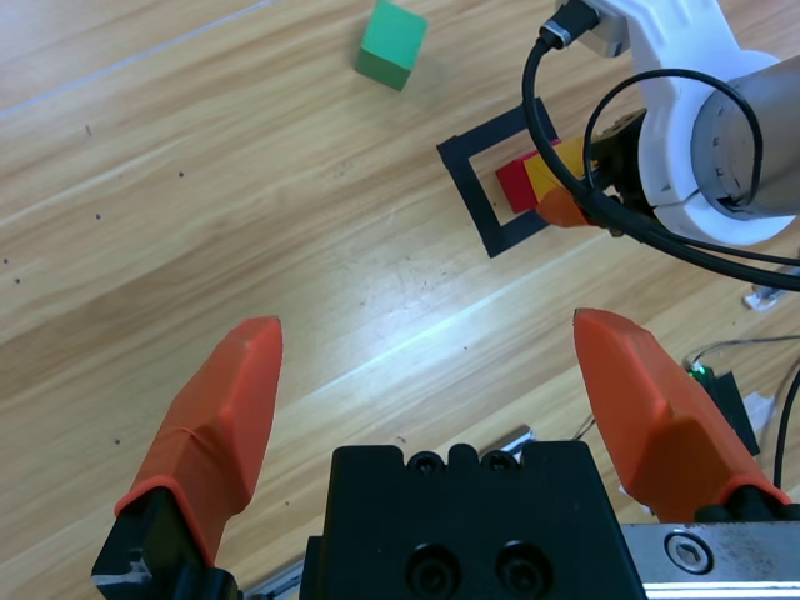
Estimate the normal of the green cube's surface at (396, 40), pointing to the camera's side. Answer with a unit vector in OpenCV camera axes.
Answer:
(0.17, 0.04, -0.98)
